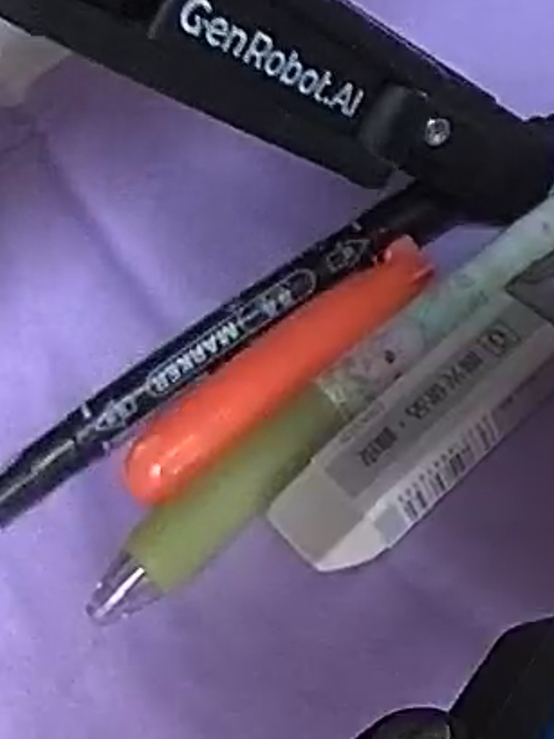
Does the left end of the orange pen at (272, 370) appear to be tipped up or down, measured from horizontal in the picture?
down
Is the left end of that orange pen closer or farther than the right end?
closer
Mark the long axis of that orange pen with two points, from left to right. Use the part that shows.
(125, 485) and (426, 259)
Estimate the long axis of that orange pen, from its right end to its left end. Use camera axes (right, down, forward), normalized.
(-0.81, 0.56, -0.20)
